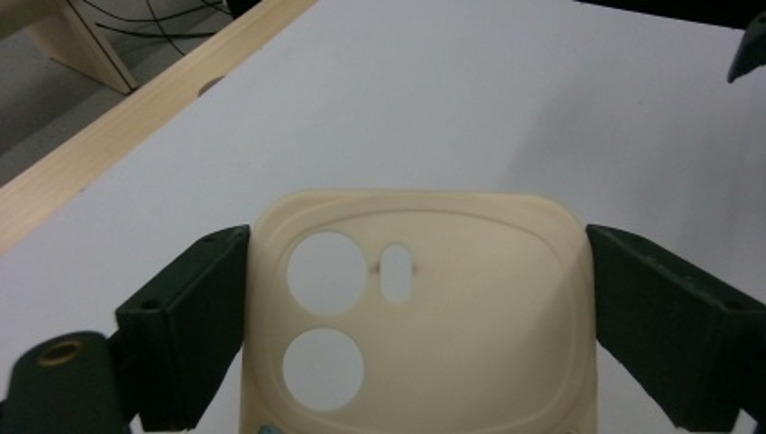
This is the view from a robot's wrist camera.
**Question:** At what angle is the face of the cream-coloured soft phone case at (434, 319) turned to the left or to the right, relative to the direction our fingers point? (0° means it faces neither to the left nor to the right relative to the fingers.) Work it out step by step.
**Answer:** Normal (right, down, forward): [-0.01, -0.16, -0.99]
Fingers: [0.00, -0.30, 0.95]
Result: 0 degrees

